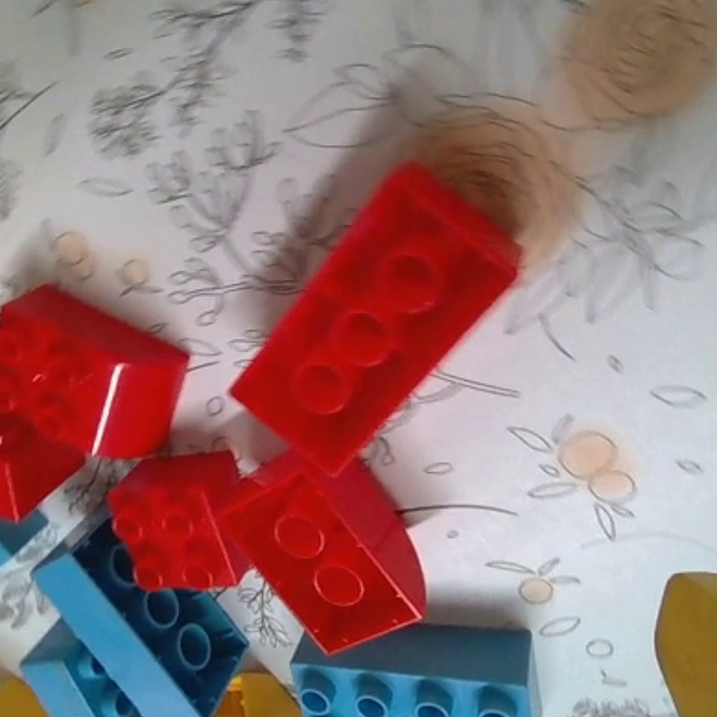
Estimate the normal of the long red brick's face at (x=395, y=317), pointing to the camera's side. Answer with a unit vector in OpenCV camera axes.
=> x=-0.30, y=0.34, z=-0.89
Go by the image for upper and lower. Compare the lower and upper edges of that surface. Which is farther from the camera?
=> Lower
